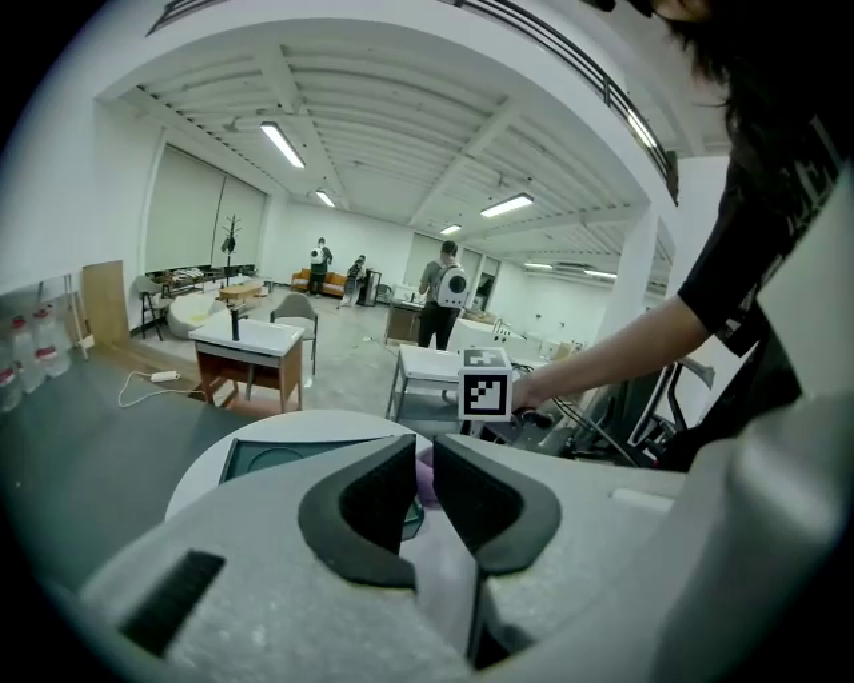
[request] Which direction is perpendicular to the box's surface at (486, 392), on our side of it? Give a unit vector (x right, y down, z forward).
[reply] x=-0.21, y=0.05, z=-0.98
